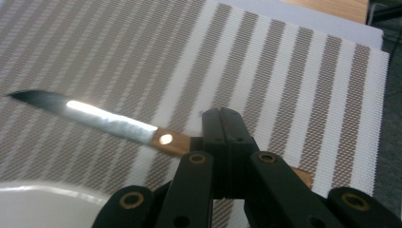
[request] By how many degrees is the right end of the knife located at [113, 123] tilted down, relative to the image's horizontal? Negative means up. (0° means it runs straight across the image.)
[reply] 19
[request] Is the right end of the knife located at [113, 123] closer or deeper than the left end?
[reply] Closer
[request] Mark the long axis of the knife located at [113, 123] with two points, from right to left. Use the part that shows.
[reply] [189, 149] and [11, 87]
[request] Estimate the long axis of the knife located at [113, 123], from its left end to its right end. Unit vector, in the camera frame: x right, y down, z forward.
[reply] [0.95, 0.30, -0.11]
